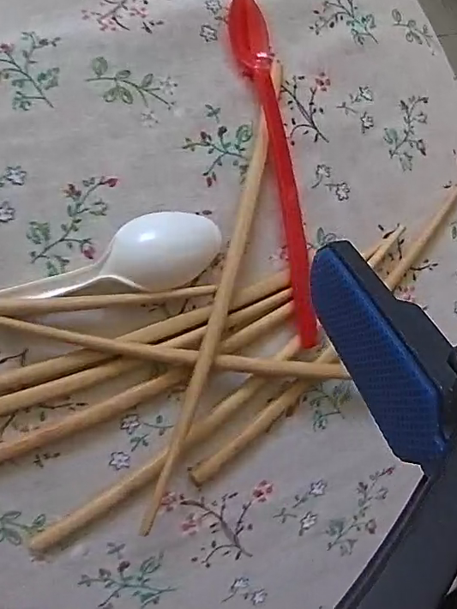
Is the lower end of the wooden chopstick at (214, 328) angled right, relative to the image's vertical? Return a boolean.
False

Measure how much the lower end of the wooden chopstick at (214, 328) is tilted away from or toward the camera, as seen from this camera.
5° toward the camera

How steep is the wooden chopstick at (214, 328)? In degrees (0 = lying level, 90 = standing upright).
2°

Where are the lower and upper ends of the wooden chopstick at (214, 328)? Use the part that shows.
(141, 534) and (267, 113)

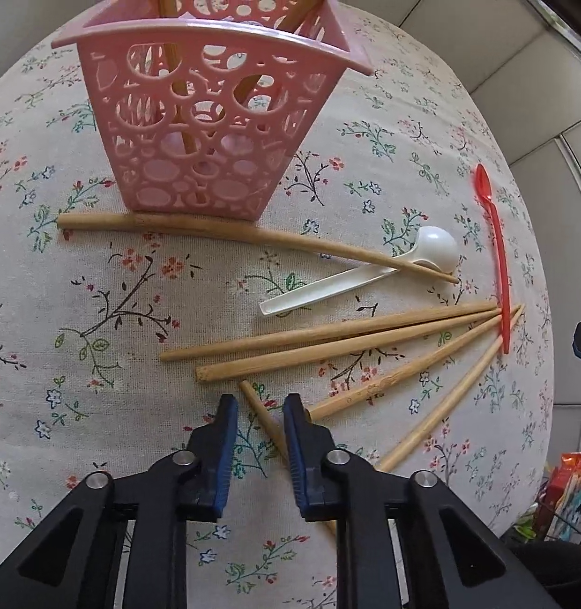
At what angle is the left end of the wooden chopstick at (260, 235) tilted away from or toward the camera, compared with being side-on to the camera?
15° toward the camera

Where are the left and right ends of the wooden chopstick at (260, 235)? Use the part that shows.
(56, 221) and (459, 282)

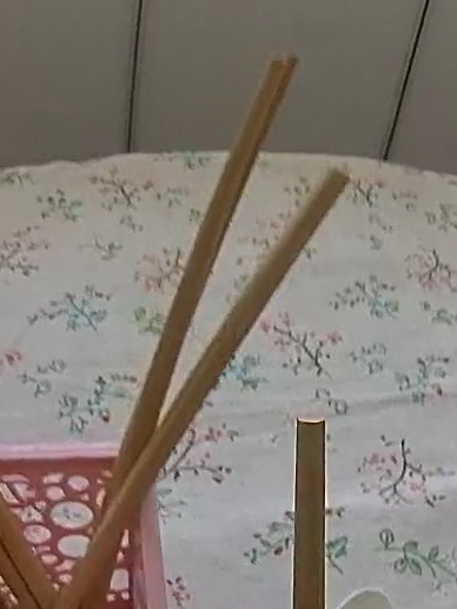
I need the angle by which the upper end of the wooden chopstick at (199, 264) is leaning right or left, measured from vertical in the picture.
21° right

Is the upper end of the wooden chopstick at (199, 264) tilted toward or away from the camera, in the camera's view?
Toward the camera

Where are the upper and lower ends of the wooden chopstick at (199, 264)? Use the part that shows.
(286, 53) and (124, 481)

